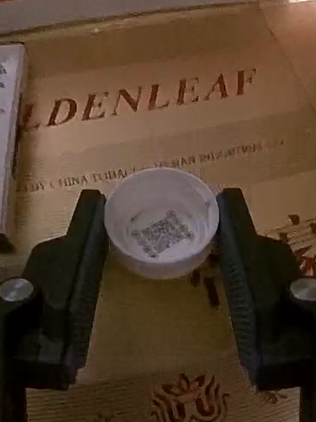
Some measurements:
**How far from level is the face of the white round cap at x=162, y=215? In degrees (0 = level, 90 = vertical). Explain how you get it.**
Normal (right, down, forward): x=0.03, y=-0.23, z=-0.97
Up: x=0.04, y=-0.38, z=-0.92
Result: 9°

